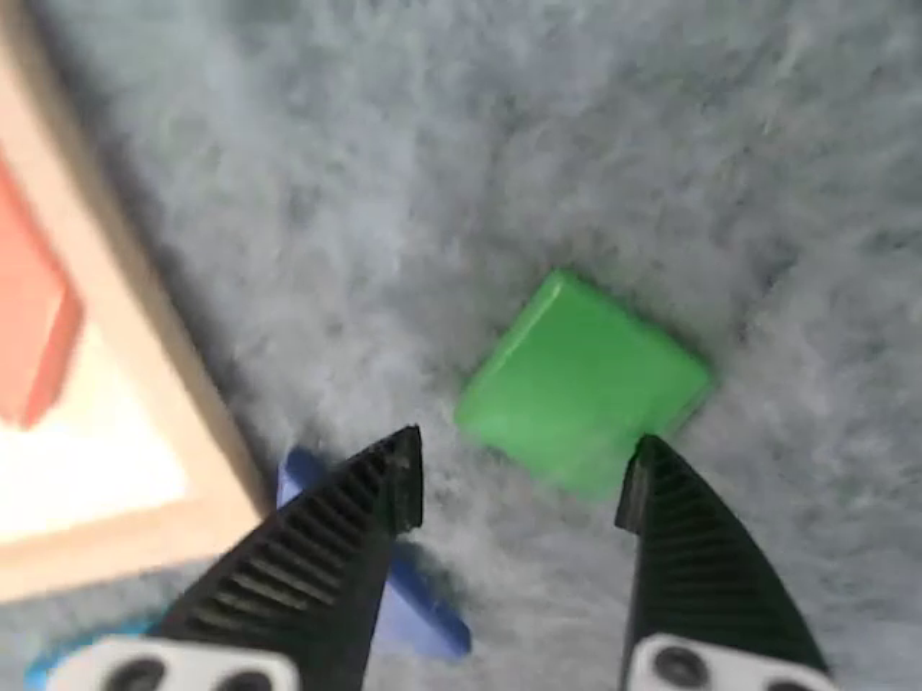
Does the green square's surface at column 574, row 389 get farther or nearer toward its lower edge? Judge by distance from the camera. farther
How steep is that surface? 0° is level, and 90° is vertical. 3°
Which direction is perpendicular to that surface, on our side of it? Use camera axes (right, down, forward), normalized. (-0.05, 0.49, -0.87)
